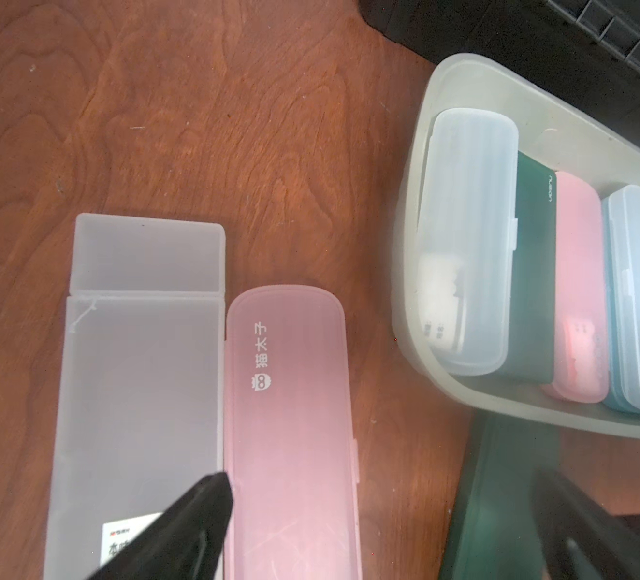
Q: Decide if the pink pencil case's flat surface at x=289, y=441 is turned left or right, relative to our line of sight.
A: Right
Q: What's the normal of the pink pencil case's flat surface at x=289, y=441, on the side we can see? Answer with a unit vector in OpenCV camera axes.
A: (0.28, -0.22, -0.93)
